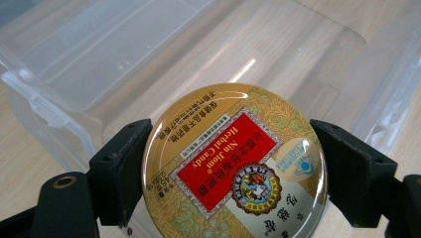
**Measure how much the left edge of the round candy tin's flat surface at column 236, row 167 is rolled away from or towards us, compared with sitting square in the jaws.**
1 degree towards us

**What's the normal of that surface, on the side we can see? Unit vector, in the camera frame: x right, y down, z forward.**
(0.01, -0.30, -0.96)

